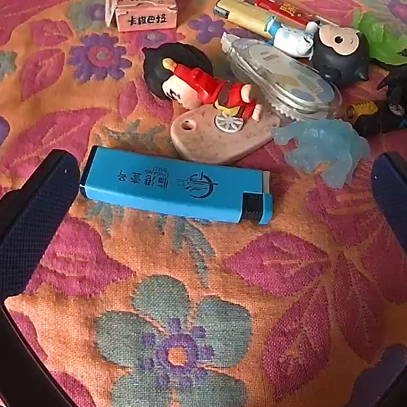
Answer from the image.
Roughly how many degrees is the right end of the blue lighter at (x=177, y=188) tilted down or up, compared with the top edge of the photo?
10° down
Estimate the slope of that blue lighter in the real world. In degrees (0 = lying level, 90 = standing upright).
0°
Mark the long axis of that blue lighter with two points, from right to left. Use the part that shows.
(x=274, y=202) and (x=83, y=167)
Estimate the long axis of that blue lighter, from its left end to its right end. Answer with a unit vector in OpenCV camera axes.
x=0.99, y=0.16, z=0.03
